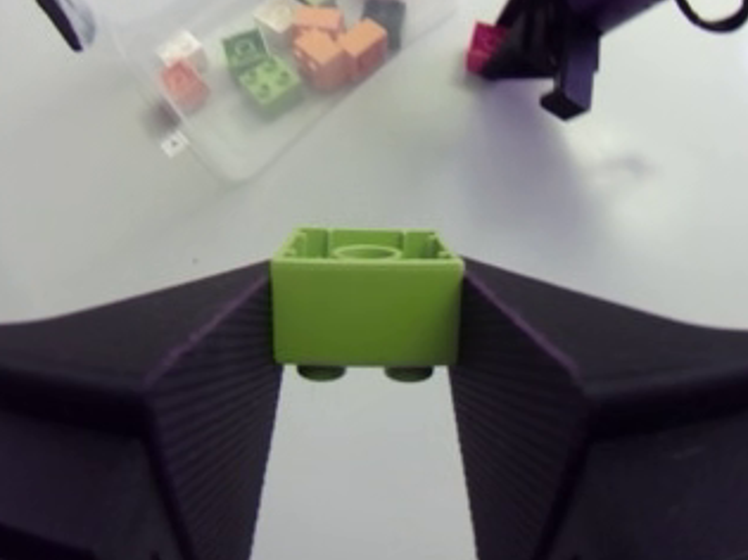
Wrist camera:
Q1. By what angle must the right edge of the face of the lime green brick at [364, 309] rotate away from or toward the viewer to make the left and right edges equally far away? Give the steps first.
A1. Normal (right, down, forward): [0.02, 0.31, -0.95]
Result: 0°

